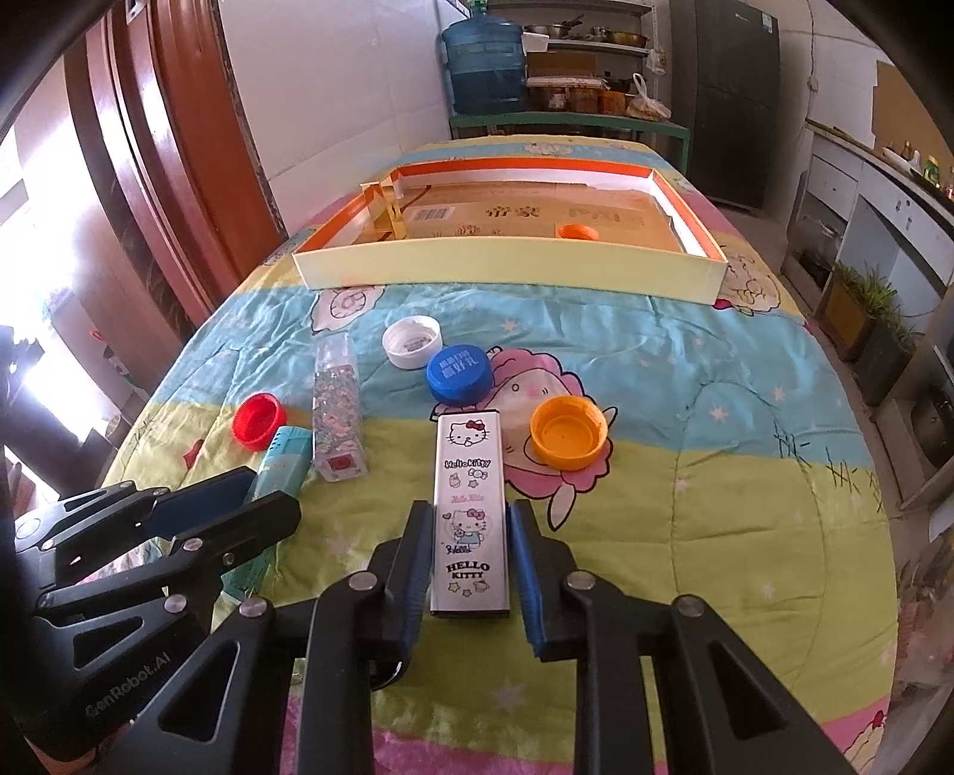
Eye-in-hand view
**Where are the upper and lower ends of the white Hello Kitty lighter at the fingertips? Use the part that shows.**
(467,410) and (469,615)

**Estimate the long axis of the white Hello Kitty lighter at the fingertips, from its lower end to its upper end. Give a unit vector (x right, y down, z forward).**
x=-0.02, y=-0.77, z=0.63

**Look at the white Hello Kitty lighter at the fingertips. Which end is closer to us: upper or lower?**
lower

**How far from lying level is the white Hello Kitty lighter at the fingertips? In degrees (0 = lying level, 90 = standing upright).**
2 deg

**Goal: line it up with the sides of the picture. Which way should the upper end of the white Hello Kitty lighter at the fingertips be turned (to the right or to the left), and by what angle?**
0 deg

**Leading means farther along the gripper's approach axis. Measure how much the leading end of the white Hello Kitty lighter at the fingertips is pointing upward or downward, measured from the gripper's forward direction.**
40 deg up

